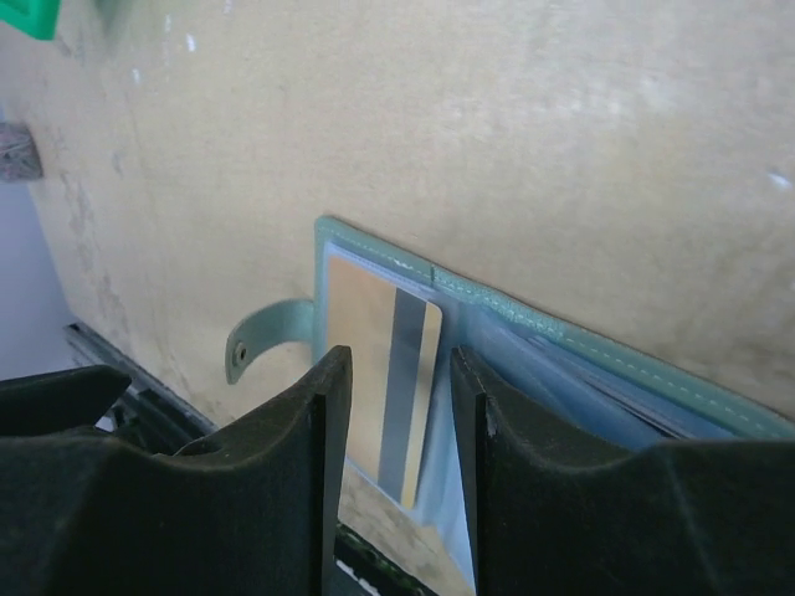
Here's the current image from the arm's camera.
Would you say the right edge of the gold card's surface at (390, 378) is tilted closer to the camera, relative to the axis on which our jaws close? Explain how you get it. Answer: Normal (right, down, forward): (-0.70, 0.29, -0.65)
Line between the fingertips: (1.00, -0.01, -0.02)
Result: yep
